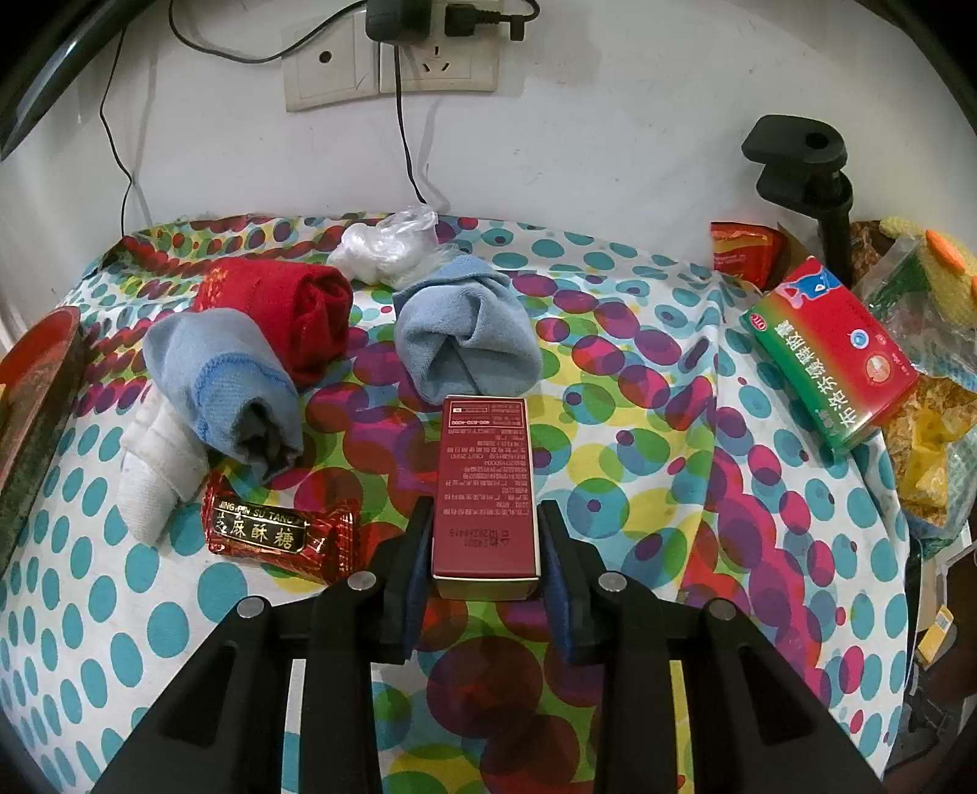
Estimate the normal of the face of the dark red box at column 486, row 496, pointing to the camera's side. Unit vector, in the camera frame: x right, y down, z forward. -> x=0.01, y=-0.66, z=-0.75
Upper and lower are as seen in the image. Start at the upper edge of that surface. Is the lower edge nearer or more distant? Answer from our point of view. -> Nearer
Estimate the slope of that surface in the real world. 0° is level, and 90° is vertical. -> 2 degrees
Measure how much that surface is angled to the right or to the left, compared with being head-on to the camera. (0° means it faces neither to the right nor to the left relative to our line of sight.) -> 0 degrees
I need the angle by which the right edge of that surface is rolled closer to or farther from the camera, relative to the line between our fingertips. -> 0 degrees
